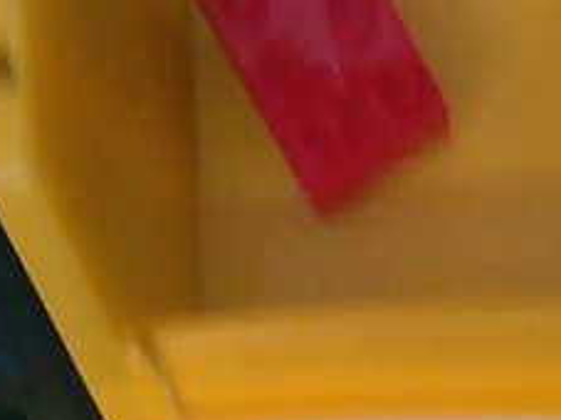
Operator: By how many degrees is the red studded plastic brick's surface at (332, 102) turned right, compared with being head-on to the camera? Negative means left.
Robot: -6
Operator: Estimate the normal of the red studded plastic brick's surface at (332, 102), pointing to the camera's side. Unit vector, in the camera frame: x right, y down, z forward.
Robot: (-0.15, -0.03, -0.99)
